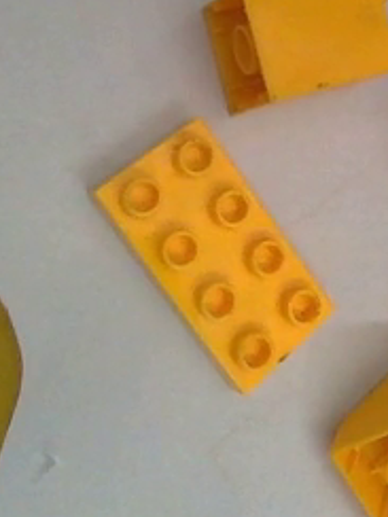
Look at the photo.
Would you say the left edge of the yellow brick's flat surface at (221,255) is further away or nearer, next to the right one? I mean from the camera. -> Nearer
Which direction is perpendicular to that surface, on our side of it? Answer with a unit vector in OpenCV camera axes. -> x=0.25, y=0.06, z=-0.97
